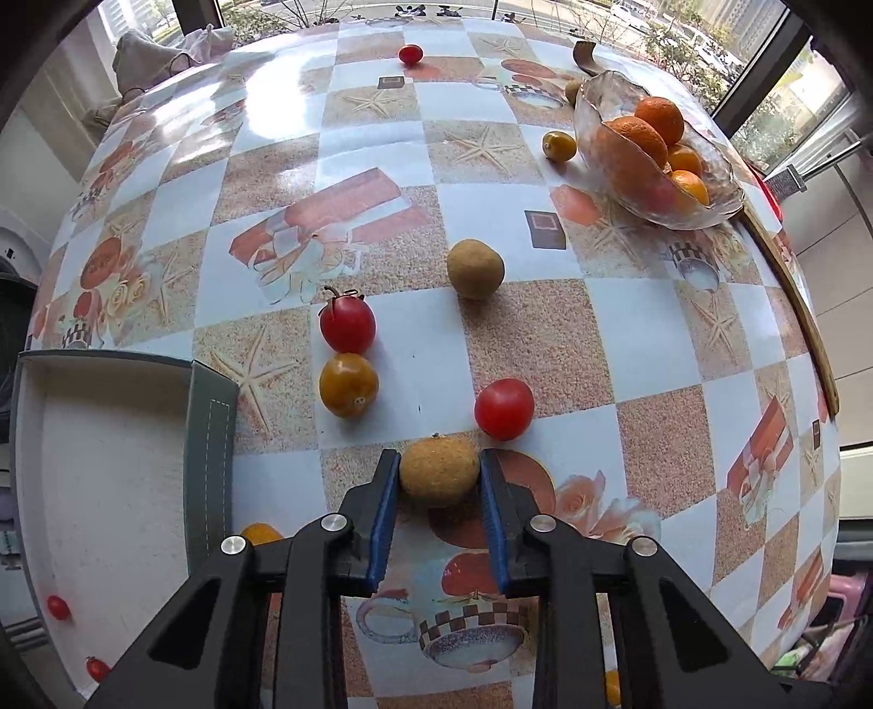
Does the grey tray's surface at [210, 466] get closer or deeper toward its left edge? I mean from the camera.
closer
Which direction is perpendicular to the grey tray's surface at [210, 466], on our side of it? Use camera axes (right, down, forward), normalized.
[1.00, 0.06, 0.08]
